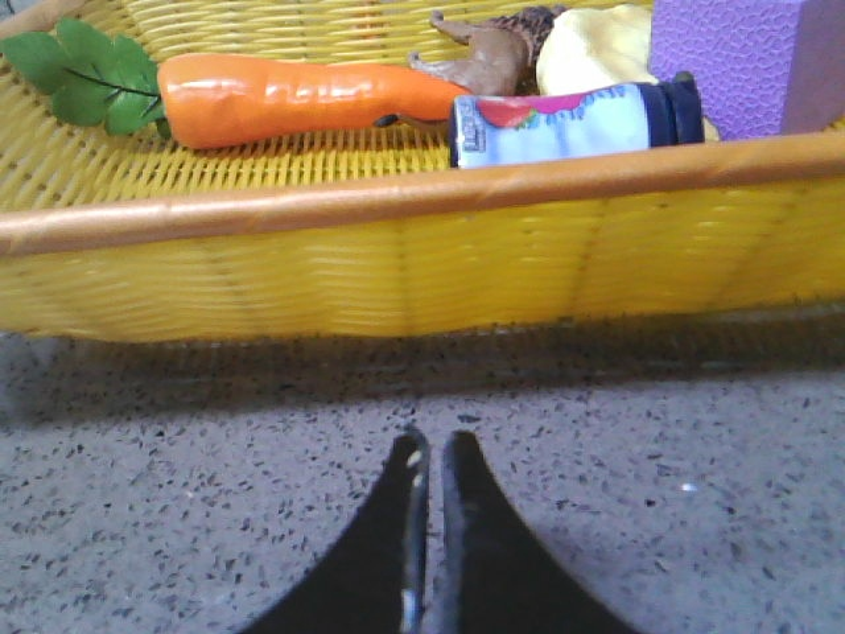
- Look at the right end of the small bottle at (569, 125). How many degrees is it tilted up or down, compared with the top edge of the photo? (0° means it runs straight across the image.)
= 7 deg up
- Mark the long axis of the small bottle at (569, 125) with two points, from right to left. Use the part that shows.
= (702, 109) and (448, 140)
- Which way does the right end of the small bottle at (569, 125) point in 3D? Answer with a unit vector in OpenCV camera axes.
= [0.99, -0.09, -0.09]
